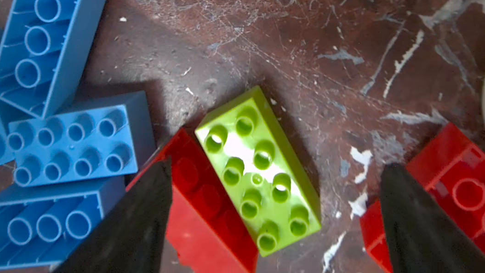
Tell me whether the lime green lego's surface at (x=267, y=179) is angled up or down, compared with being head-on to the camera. down
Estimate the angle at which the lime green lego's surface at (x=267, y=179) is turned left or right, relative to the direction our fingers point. 5° left
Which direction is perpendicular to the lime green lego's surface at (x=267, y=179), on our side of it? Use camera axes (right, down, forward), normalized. x=-0.15, y=0.41, z=-0.90
